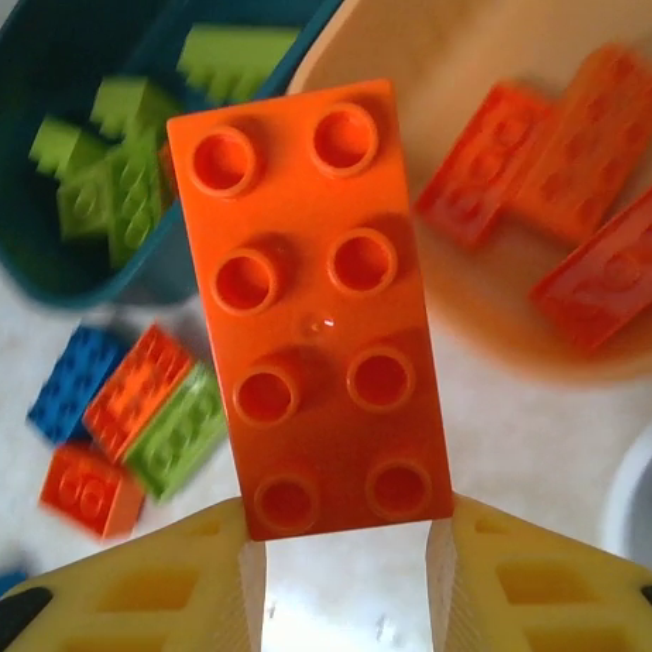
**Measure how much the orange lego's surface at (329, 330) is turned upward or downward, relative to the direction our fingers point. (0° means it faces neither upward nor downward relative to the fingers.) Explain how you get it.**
Normal (right, down, forward): [-0.03, 0.13, -0.99]
Fingers: [0.02, -0.45, 0.90]
Result: up by 19 degrees

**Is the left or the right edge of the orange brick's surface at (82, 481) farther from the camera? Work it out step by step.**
Normal (right, down, forward): [-0.38, -0.16, -0.91]
Result: left

